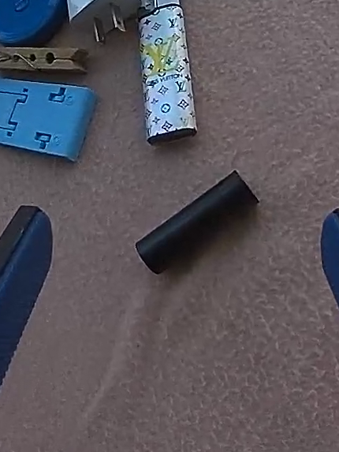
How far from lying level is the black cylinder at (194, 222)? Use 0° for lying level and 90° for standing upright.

1°

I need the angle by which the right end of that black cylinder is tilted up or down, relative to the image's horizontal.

up by 38°

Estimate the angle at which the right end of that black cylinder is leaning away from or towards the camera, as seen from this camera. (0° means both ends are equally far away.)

towards by 7°

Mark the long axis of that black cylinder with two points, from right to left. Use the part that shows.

(245, 181) and (142, 262)

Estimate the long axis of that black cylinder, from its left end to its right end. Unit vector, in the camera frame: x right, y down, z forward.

x=0.77, y=-0.61, z=-0.16

